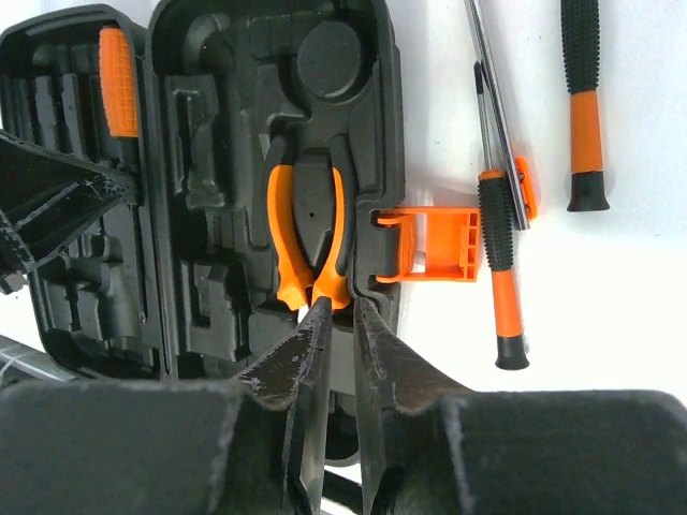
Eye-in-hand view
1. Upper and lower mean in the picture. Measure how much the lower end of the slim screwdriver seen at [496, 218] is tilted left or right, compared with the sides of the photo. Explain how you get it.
Ends: lower [514, 370]; upper [476, 62]
Result: right by 7 deg
